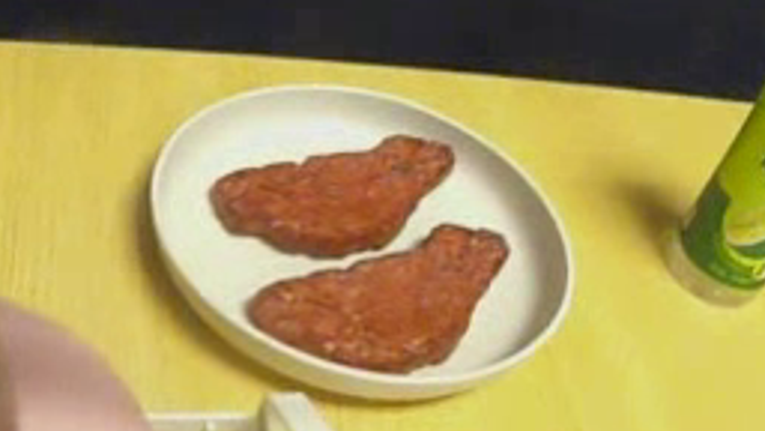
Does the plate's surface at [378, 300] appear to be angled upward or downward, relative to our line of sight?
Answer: up
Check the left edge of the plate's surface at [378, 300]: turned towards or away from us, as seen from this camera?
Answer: towards
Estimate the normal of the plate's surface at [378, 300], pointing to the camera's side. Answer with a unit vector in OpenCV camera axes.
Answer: (0.27, -0.67, -0.69)
